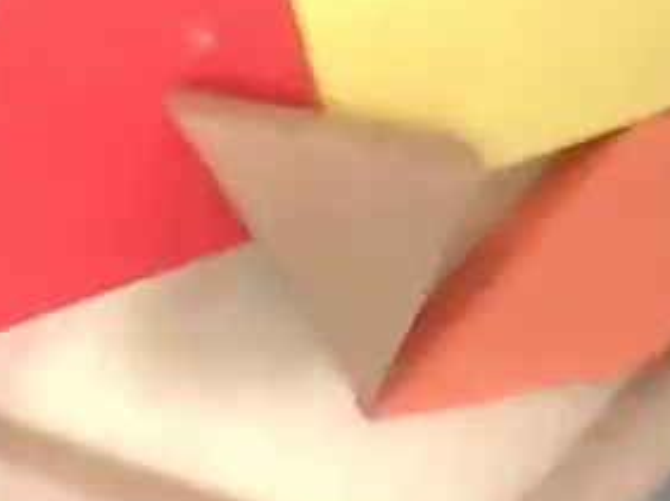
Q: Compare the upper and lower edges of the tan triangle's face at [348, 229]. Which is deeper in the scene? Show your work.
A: Normal (right, down, forward): [0.11, 0.53, -0.84]
Result: Lower.
